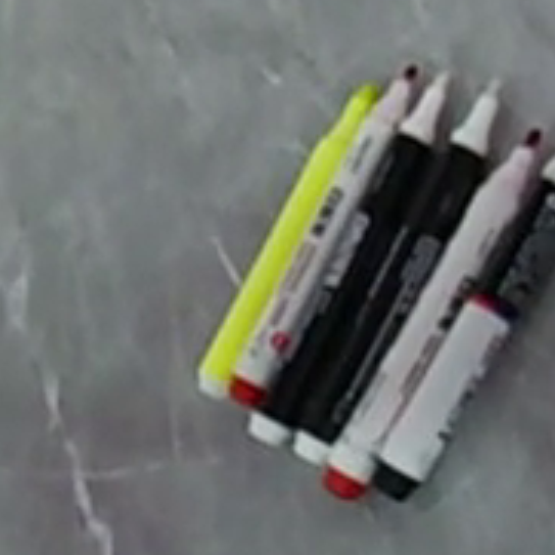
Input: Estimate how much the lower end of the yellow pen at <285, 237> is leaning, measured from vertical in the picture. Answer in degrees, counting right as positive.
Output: -28
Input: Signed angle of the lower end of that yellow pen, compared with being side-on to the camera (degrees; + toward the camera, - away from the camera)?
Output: 7
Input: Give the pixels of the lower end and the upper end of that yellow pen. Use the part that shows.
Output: <202, 391> and <366, 82>
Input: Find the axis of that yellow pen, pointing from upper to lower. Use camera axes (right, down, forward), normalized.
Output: [-0.47, 0.88, -0.10]
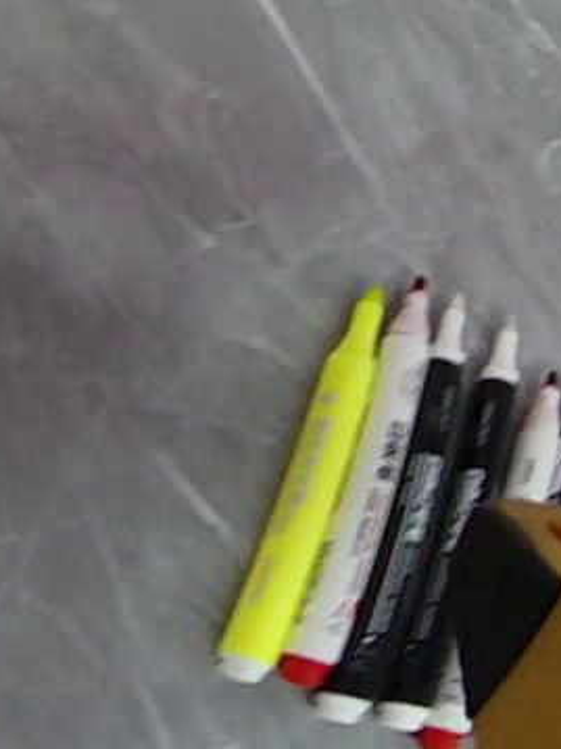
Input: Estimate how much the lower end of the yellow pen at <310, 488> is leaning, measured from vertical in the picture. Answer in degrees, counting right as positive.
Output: -19
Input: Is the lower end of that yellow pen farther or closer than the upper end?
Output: Closer.
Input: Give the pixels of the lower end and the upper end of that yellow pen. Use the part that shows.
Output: <235, 680> and <372, 288>
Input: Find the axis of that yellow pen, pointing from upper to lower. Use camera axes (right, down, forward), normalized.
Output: [-0.29, 0.88, -0.38]
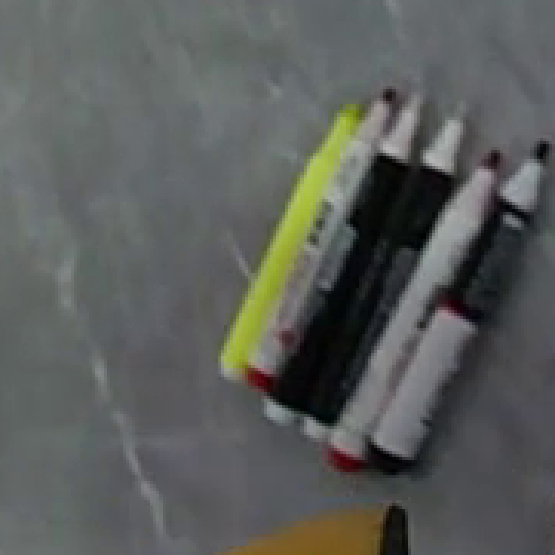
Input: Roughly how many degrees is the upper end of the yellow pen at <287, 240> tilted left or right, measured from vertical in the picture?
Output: Right by 25 deg.
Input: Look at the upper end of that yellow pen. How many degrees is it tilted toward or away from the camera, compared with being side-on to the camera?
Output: Toward by 3 deg.
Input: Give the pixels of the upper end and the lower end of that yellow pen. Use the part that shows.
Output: <352, 103> and <224, 376>
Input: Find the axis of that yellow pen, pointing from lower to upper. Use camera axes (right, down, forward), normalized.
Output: [0.43, -0.90, -0.07]
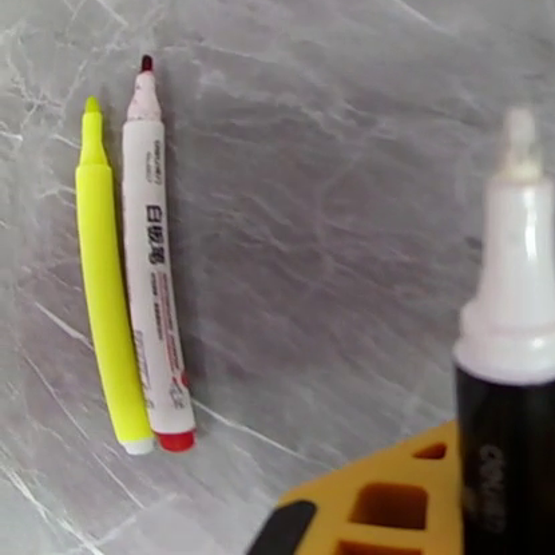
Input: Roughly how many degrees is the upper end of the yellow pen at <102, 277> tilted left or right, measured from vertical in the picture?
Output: Left by 7 deg.
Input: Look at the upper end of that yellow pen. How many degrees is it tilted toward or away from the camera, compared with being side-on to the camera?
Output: Away by 4 deg.
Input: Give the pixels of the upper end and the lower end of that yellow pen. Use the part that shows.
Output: <95, 96> and <140, 453>
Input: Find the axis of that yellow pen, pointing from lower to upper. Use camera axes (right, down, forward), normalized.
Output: [-0.15, -0.99, 0.04]
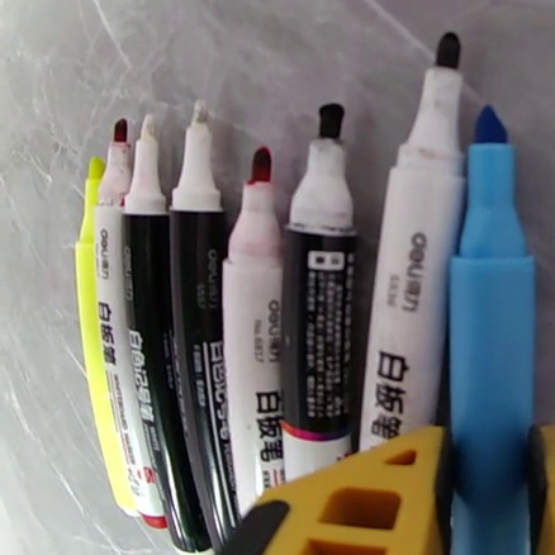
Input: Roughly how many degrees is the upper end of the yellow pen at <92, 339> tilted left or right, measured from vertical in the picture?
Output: Left by 6 deg.
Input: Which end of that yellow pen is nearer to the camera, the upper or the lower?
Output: Upper.
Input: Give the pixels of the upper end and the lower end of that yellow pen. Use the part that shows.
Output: <89, 157> and <128, 515>
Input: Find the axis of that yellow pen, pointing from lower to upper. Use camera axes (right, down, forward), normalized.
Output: [0.01, -0.99, -0.13]
